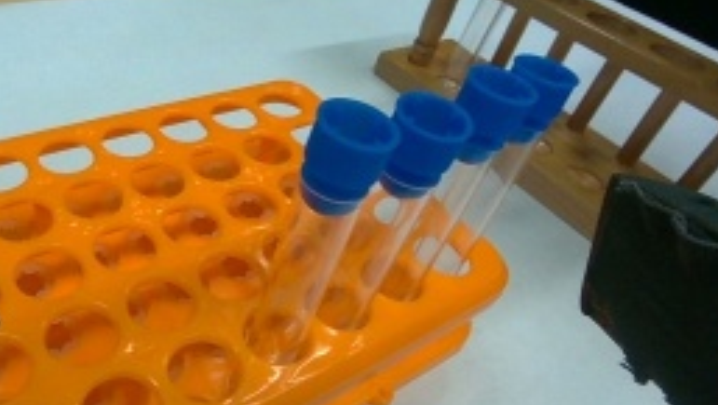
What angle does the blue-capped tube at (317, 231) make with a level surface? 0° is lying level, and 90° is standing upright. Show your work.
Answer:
Ends: upper (369, 106); lower (264, 358)
Axis, lower to upper (right, down, forward): x=0.32, y=-0.69, z=-0.65
Up: x=0.28, y=-0.72, z=-0.63
Result: 87 degrees
